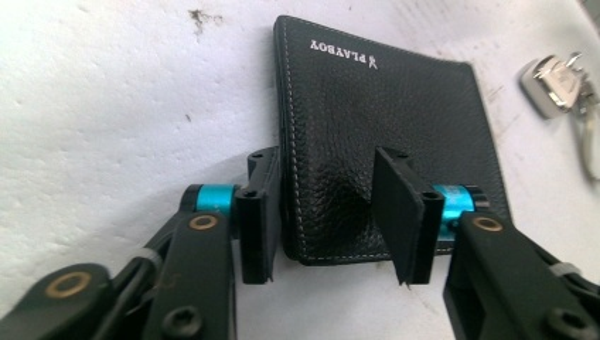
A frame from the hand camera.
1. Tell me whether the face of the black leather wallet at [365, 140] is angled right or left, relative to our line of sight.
right
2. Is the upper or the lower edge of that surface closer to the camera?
the lower edge
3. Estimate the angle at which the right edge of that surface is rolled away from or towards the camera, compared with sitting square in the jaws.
23 degrees away from the camera
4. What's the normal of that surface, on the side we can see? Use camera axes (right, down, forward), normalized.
x=0.40, y=-0.27, z=-0.88
